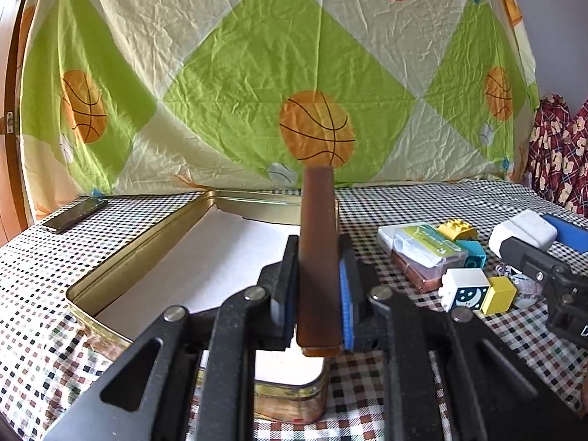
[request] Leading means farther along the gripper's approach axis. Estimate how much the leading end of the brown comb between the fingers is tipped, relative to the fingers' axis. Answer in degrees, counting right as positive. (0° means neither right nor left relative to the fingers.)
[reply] 1
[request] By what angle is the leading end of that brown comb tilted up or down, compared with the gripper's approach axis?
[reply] Up by 31 degrees
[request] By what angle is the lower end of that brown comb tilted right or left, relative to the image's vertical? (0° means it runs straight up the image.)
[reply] 0 degrees
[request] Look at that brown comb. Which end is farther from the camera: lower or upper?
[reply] The upper end
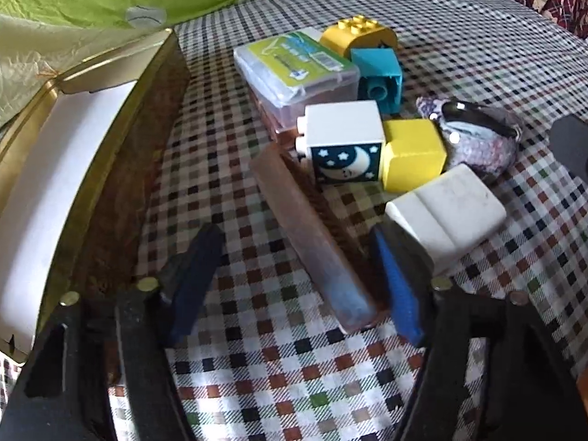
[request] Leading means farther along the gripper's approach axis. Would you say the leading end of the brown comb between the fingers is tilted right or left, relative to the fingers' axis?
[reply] Left
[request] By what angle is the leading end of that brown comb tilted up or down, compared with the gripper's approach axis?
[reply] Up by 27 degrees
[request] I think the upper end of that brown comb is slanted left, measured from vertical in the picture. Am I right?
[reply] Yes
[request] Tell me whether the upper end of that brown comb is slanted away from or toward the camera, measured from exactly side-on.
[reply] Away from the camera
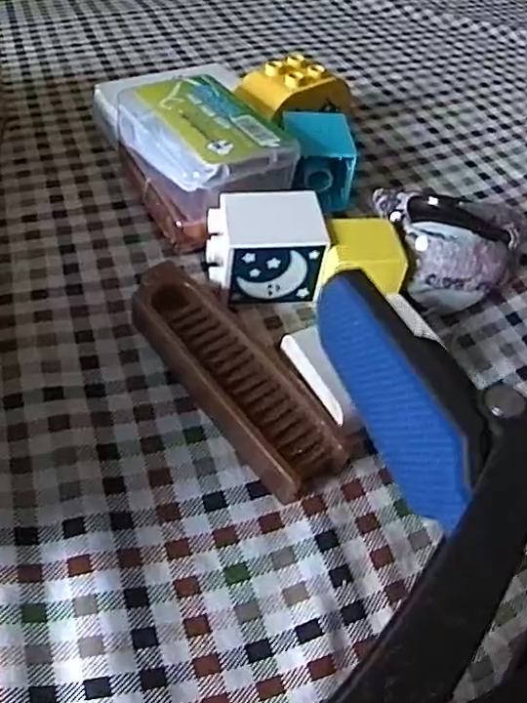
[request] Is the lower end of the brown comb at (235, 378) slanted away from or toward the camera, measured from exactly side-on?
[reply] Toward the camera
